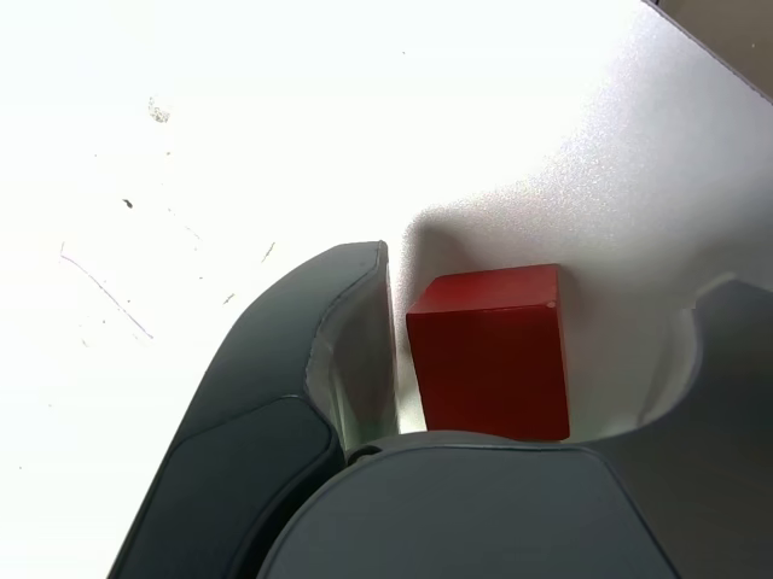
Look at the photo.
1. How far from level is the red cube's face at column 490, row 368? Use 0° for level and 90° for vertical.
3 degrees
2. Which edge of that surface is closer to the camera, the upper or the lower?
upper
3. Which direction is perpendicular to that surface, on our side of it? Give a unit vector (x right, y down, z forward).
x=-0.30, y=0.27, z=-0.92
